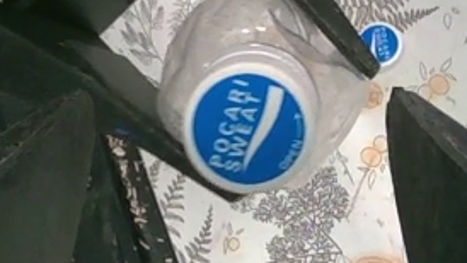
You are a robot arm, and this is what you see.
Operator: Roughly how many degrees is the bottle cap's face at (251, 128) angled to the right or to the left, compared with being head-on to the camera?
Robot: 5 degrees to the left
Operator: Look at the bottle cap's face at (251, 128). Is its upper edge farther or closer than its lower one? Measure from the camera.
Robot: Closer
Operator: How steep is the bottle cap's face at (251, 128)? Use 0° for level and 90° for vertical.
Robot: 20 degrees
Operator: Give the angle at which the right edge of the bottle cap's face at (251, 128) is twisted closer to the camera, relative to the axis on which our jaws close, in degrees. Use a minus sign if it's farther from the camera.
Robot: 5
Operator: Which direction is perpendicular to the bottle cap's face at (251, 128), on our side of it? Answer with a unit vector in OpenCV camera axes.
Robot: x=-0.12, y=0.19, z=-0.97
